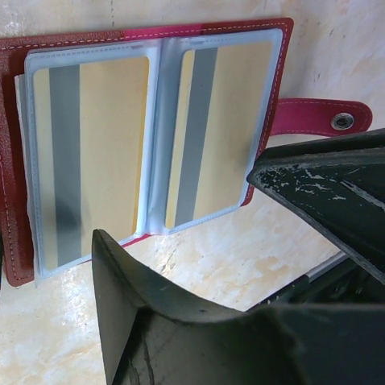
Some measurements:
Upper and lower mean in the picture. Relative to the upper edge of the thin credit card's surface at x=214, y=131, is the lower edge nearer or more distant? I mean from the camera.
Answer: More distant
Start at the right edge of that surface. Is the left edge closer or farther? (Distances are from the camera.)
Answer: Closer
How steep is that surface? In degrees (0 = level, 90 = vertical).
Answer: 1°
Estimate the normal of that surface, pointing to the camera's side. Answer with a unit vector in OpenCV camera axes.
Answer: x=0.71, y=0.38, z=-0.59
